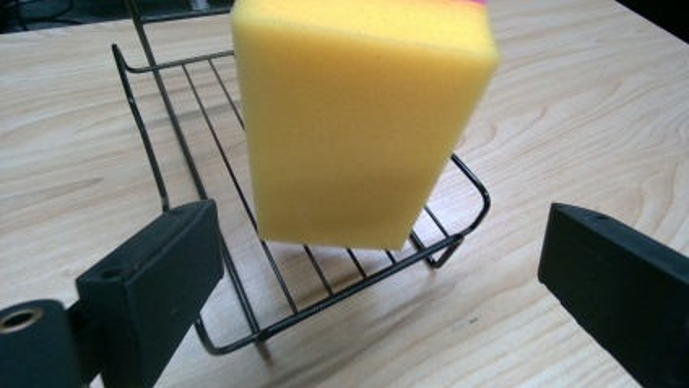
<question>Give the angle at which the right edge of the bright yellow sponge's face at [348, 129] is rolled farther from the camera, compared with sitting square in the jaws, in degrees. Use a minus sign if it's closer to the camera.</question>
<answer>0</answer>
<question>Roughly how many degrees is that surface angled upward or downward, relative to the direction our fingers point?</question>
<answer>Down by 35°</answer>
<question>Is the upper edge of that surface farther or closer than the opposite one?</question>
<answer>Closer</answer>
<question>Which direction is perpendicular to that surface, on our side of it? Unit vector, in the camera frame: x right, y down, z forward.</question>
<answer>[0.00, 0.79, -0.61]</answer>
